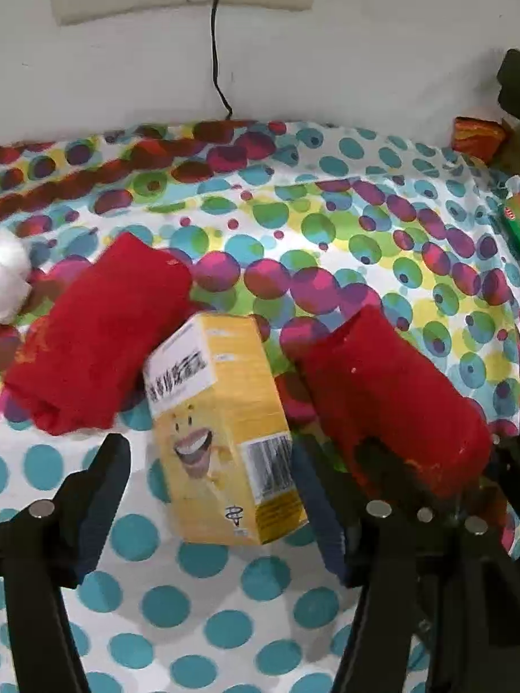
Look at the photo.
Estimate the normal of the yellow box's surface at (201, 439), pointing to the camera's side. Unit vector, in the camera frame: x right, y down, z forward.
[-0.61, -0.02, -0.80]
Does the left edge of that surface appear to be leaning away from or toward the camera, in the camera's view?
away from the camera
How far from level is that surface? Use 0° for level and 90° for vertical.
49°
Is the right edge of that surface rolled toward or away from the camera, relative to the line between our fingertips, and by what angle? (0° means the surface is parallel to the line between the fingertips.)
toward the camera by 46°
